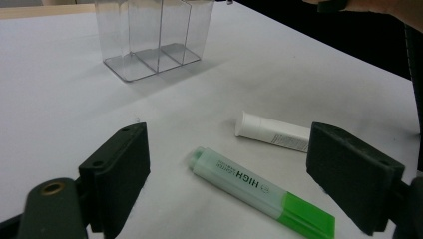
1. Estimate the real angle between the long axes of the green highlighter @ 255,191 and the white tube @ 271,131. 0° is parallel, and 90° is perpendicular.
23°
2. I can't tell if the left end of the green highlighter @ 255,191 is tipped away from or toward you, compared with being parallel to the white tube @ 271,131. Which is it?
away
